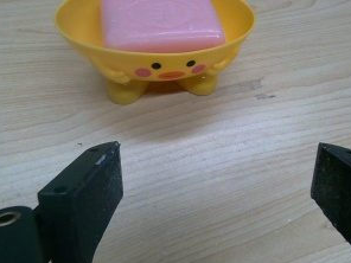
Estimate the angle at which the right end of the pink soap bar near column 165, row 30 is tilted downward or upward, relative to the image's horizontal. 1 deg up
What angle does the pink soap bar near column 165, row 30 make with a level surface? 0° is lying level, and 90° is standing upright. 1 deg
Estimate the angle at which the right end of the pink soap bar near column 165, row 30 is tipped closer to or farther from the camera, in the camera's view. 7 deg farther
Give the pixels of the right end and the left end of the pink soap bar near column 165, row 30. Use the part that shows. column 225, row 29 and column 102, row 31
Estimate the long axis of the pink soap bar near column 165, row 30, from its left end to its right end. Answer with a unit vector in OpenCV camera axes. [0.99, -0.09, 0.13]
